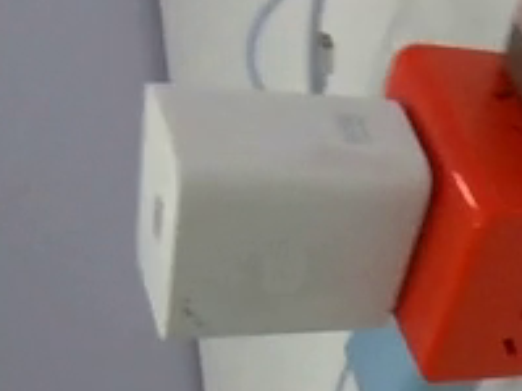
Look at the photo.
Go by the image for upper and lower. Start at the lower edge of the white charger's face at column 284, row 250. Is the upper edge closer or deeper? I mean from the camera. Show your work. Normal (right, down, forward): [0.21, 0.64, -0.74]
Result: closer
